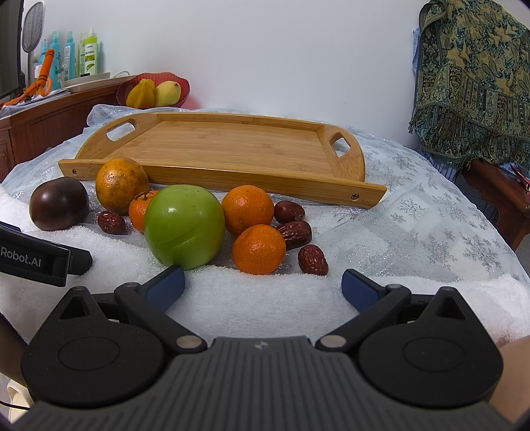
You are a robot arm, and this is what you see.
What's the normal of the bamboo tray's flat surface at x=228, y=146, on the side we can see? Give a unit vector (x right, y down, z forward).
(0.09, -0.83, -0.56)
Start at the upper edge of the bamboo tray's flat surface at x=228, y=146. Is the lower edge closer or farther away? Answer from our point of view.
Closer
